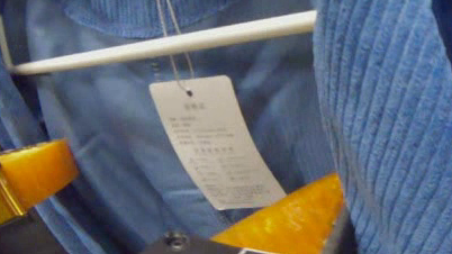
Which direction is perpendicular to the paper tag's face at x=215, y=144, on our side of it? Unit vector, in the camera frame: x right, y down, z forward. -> (-0.32, 0.45, -0.84)
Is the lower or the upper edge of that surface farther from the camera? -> The lower edge
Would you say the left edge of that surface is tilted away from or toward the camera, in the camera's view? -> Away from the camera
